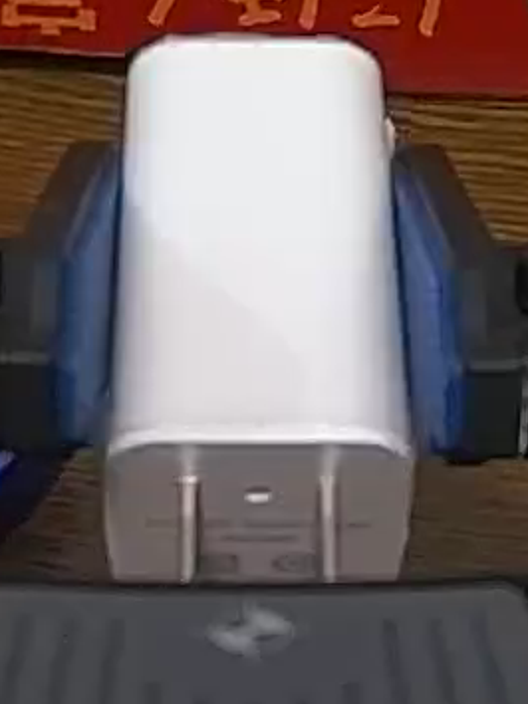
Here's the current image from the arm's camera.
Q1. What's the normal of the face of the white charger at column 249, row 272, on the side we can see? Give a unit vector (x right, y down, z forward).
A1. (-0.01, -0.56, -0.83)

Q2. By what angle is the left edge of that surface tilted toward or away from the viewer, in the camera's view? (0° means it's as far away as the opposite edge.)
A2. away by 2°

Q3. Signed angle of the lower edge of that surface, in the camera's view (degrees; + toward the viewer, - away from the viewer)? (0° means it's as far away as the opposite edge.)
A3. 37

